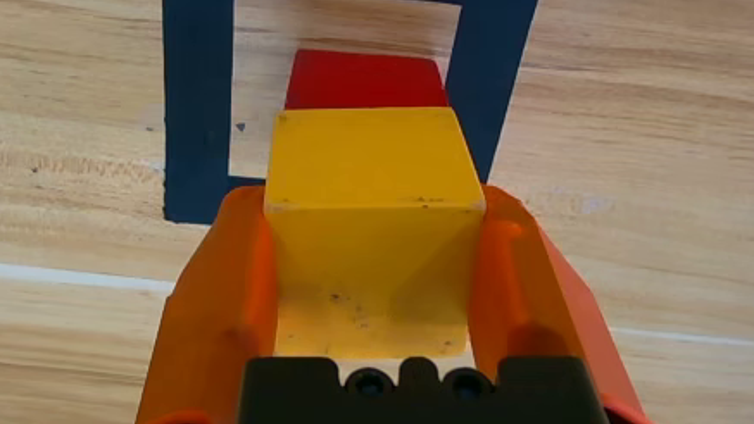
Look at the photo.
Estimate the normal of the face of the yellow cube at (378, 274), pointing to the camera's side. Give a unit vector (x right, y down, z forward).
(0.03, 0.62, -0.78)
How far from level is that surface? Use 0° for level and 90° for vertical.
4 degrees.
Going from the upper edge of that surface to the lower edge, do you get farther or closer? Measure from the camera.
Farther.
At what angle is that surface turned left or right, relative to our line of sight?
Right by 2 degrees.
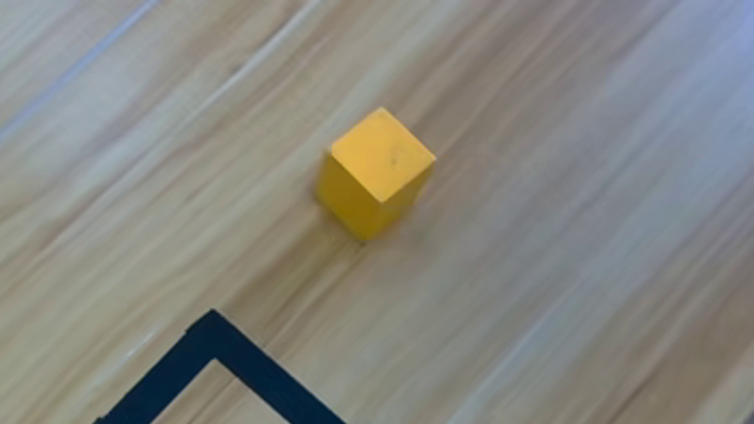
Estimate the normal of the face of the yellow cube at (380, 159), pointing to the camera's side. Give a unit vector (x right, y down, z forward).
(0.18, -0.53, -0.83)
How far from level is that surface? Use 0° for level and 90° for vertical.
1 degree.
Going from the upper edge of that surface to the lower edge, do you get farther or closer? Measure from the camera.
Closer.
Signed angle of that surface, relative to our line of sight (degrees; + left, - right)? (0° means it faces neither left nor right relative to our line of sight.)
-13
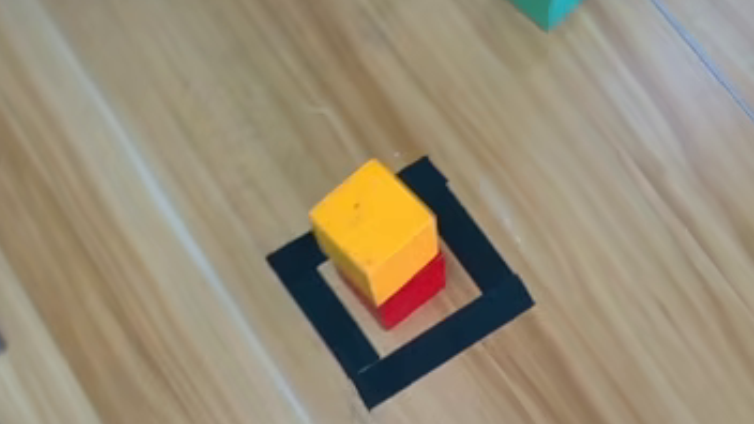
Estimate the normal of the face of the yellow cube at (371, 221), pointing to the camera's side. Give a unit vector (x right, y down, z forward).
(-0.13, -0.40, -0.91)
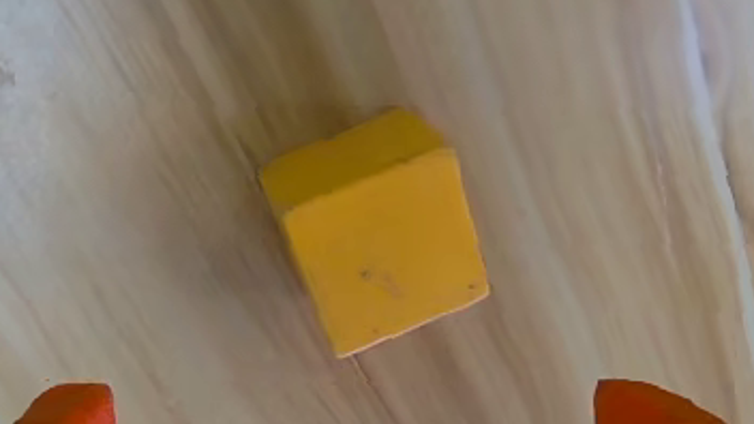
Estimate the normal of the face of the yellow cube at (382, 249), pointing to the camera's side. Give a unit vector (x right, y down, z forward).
(0.28, 0.26, -0.92)
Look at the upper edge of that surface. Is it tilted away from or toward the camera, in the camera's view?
Toward.
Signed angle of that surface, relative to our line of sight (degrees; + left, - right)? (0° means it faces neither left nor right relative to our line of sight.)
-17
